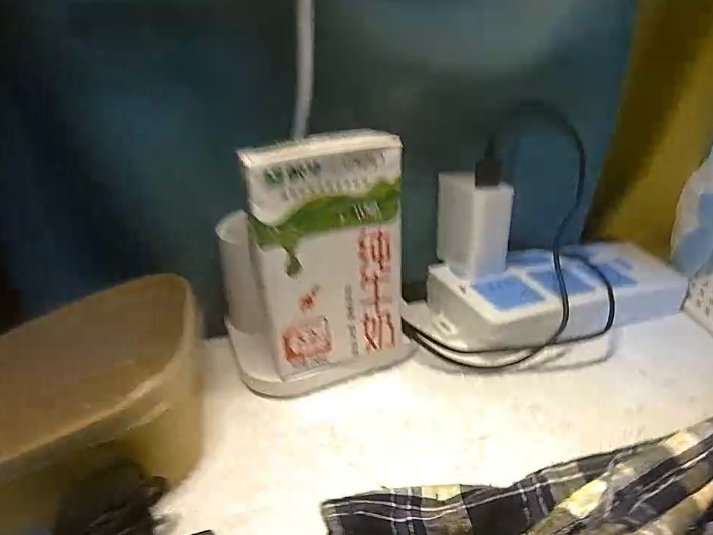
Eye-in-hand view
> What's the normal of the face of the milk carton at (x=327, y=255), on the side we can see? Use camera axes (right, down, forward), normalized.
(0.27, 0.35, -0.90)
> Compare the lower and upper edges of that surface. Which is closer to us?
the upper edge
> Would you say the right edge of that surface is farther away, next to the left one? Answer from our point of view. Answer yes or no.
yes
